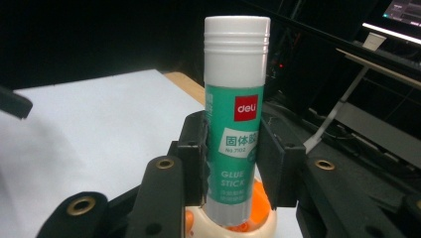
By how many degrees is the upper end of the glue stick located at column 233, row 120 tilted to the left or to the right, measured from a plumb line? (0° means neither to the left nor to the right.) 20 degrees left
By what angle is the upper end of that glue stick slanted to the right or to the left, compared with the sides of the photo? 3 degrees right
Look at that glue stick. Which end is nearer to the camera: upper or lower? upper
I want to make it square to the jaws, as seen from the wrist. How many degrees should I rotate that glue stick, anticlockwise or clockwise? turn it 1 degree anticlockwise
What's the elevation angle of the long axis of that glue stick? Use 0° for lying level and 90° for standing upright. 66 degrees
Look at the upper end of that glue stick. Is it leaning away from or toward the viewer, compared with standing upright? away
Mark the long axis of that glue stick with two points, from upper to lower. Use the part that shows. column 238, row 16 and column 228, row 226
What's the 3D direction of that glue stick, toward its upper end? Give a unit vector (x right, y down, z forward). x=0.02, y=-0.96, z=-0.29
